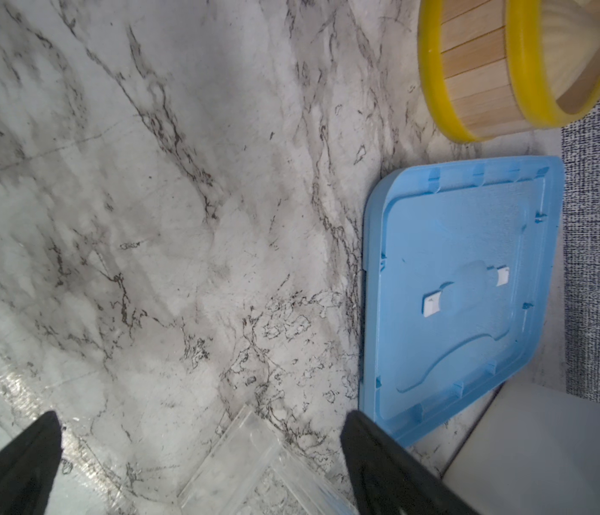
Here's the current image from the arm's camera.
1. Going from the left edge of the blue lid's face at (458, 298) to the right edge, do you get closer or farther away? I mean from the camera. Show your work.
Normal (right, down, forward): [0.68, 0.13, -0.72]
Result: Farther away.
